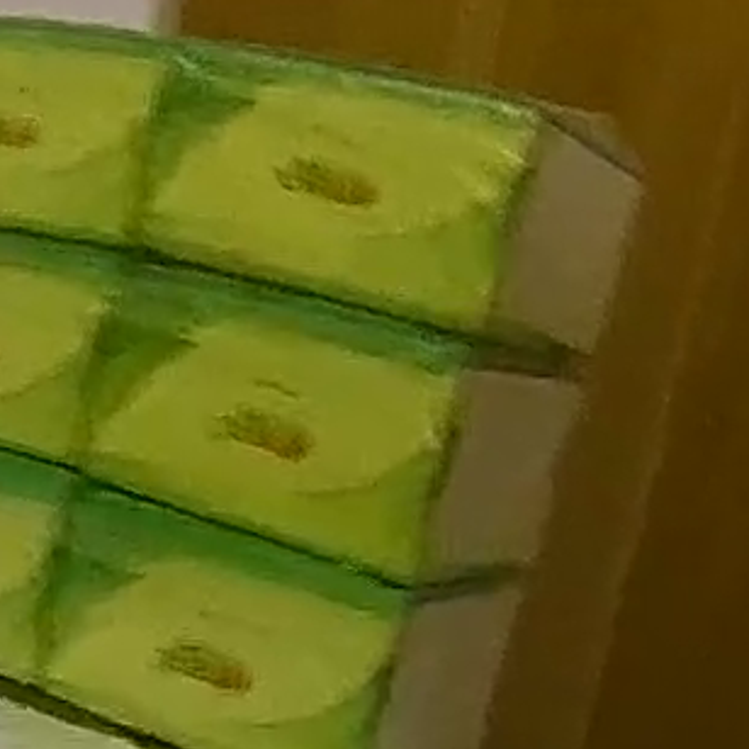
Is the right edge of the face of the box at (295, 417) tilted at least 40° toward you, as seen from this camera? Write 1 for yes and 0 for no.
0
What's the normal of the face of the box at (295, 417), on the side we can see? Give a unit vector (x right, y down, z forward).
[-0.36, -0.07, -0.93]
